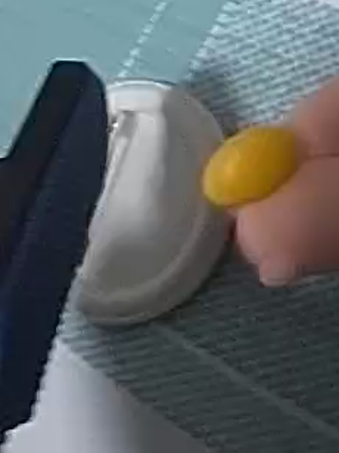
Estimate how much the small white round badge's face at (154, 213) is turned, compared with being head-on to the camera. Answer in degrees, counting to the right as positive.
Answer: -33
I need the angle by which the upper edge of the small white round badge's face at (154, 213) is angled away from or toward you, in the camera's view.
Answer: away from me by 14°
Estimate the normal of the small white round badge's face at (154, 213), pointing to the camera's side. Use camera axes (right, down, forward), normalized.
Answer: (-0.51, -0.19, -0.84)
